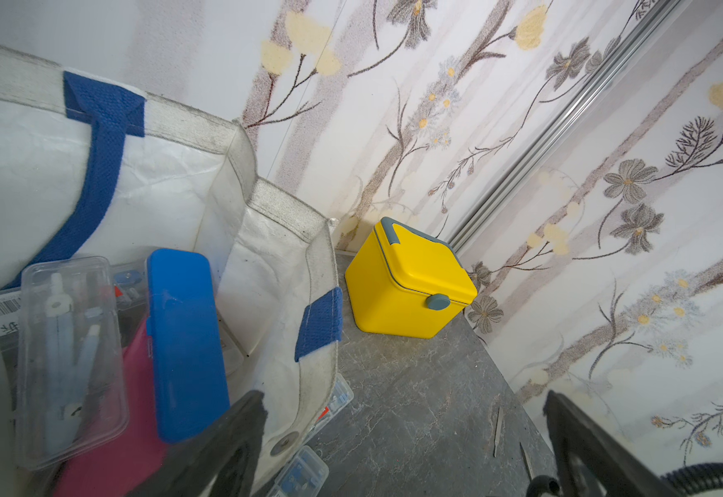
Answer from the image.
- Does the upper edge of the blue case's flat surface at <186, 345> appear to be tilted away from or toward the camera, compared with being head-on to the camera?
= Away.
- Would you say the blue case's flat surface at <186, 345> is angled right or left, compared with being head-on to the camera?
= Right.
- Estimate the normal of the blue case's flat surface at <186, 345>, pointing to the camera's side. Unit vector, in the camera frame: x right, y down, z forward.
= (0.59, -0.59, -0.55)
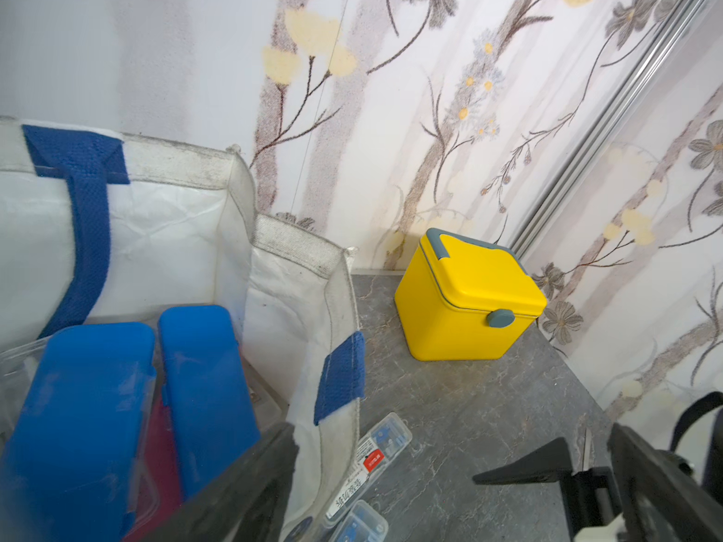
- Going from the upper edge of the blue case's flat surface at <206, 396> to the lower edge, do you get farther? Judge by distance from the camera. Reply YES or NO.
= NO
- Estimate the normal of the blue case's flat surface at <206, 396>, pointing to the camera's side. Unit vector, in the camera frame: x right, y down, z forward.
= (0.38, -0.63, -0.67)
